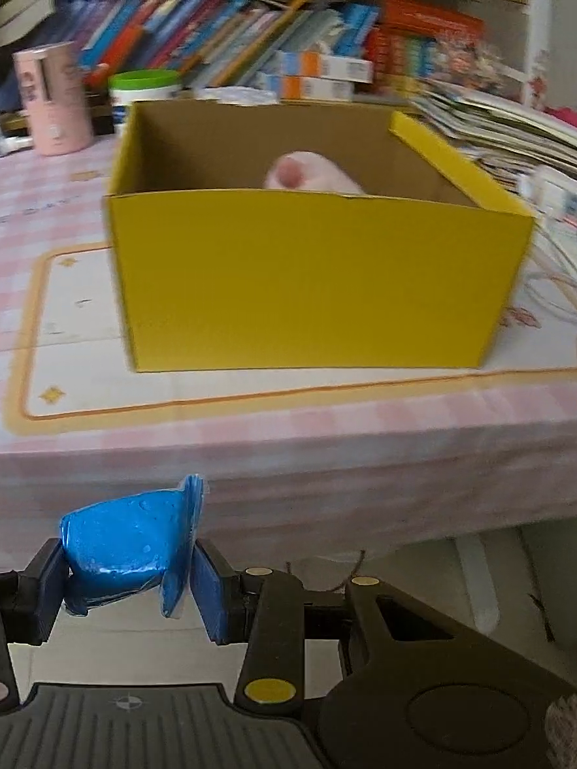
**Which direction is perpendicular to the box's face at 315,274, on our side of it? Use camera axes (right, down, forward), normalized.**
[0.17, 0.73, -0.67]

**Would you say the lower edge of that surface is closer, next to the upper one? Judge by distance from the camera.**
no

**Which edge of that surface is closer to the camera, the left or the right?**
the left edge

